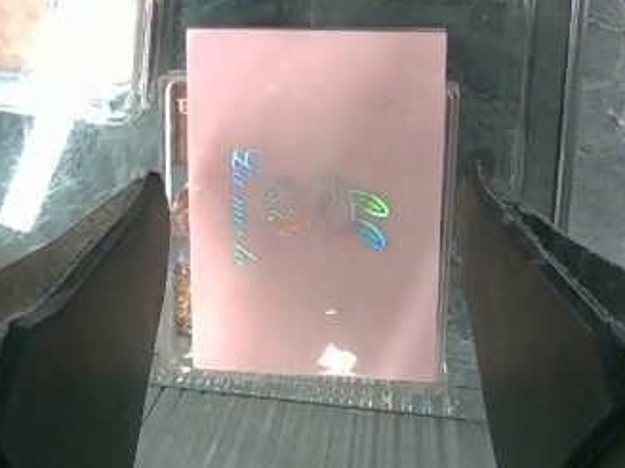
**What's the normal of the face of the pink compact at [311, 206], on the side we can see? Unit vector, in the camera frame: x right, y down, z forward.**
[-0.11, 0.32, -0.94]

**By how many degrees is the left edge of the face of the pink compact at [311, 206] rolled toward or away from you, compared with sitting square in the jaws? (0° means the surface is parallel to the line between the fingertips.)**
6 degrees away

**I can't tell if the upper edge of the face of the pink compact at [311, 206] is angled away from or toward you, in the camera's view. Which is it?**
toward

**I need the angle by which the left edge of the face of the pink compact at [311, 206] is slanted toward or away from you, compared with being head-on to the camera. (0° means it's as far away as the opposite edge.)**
7 degrees away

